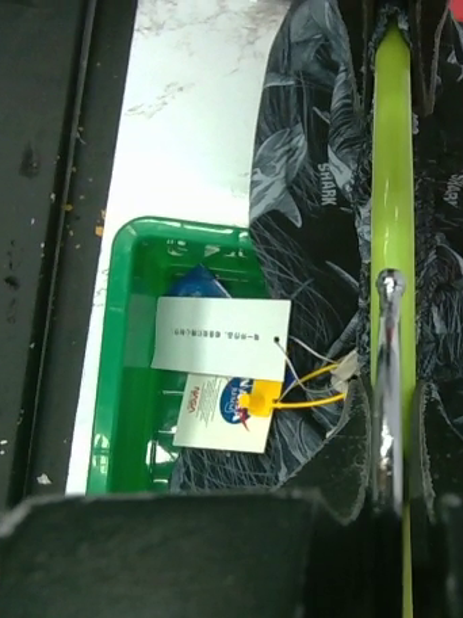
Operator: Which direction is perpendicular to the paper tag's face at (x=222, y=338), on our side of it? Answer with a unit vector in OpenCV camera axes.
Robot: x=-0.65, y=-0.10, z=-0.76
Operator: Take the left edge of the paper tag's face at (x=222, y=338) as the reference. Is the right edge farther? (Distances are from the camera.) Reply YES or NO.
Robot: NO
